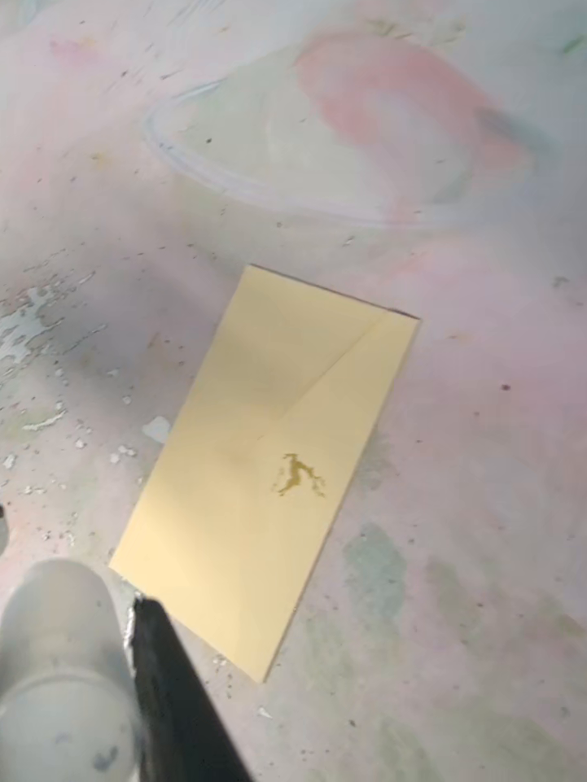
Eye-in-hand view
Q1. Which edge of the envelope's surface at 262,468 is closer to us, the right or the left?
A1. Right.

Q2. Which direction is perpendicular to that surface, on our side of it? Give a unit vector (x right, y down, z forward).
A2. [-0.12, -0.22, -0.97]

